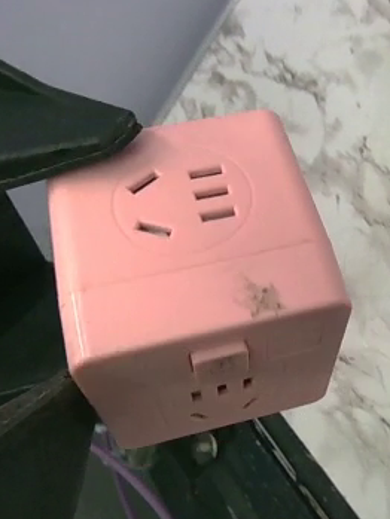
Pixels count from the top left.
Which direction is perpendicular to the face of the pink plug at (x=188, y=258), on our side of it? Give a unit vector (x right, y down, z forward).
[-0.09, -0.53, -0.85]
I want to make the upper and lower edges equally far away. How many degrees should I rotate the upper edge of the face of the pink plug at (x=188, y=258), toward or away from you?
Turn it 32° toward me
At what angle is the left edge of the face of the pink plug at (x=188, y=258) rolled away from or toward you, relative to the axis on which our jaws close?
3° toward me
